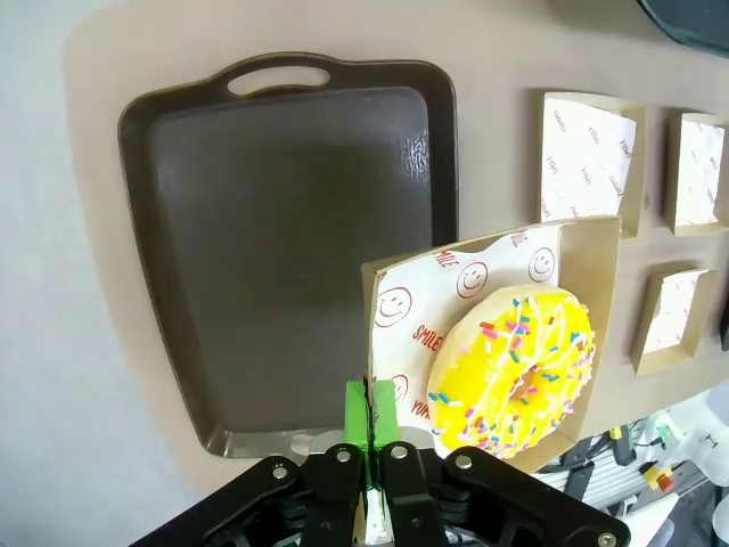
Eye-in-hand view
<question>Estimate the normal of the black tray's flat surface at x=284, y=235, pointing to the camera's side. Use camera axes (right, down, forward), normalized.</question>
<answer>(0.10, 0.35, -0.93)</answer>
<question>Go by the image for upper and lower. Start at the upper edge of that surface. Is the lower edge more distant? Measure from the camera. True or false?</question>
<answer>true</answer>
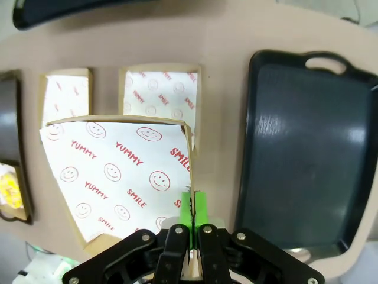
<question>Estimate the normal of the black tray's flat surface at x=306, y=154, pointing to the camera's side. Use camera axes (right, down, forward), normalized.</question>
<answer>(-0.09, 0.19, -0.98)</answer>
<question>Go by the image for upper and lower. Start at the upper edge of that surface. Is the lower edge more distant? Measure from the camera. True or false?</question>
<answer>true</answer>
